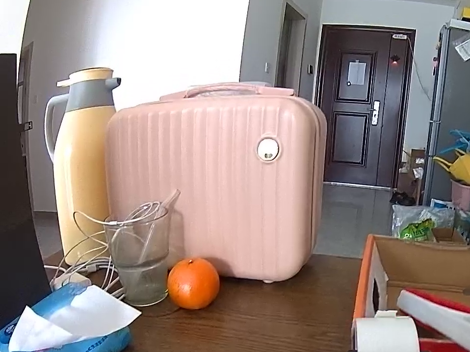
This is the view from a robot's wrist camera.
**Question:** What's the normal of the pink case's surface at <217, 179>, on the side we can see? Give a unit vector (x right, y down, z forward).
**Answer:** [-0.36, 0.18, -0.92]

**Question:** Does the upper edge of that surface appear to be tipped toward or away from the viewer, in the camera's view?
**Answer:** toward

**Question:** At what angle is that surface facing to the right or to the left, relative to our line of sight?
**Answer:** left by 24 degrees

